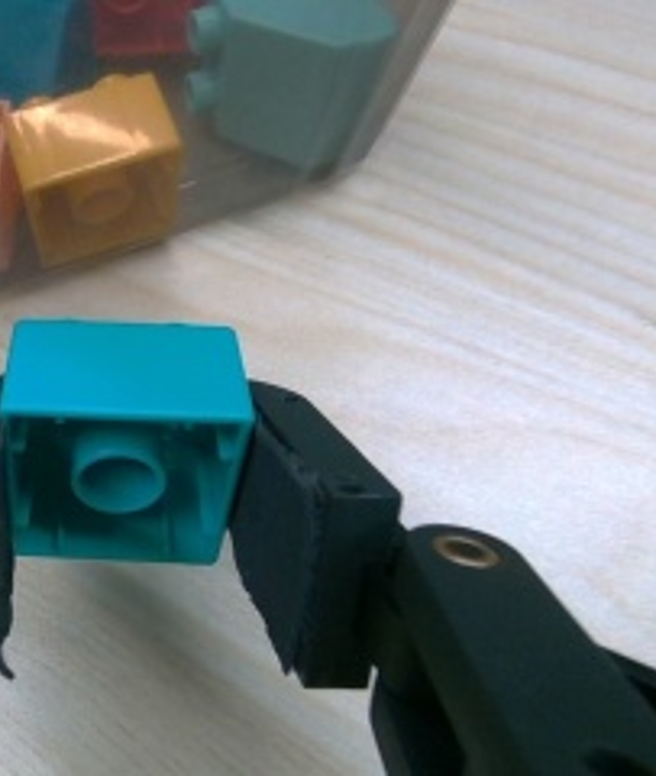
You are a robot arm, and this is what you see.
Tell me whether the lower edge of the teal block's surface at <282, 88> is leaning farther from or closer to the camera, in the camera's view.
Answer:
farther from the camera
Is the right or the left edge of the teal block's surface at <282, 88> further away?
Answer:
the right edge
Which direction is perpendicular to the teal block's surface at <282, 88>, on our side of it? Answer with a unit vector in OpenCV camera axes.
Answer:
x=0.44, y=0.86, z=-0.25
